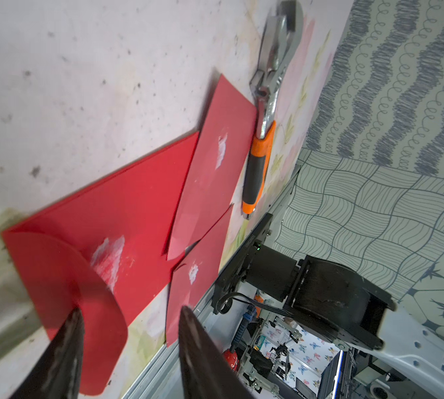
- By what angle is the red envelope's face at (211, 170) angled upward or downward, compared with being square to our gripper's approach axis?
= Down by 3°
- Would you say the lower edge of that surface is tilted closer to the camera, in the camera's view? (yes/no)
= No
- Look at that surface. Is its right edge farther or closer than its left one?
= Farther
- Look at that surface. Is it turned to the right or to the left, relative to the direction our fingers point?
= Right
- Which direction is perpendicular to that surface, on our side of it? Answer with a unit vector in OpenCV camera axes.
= x=0.89, y=0.36, z=-0.29
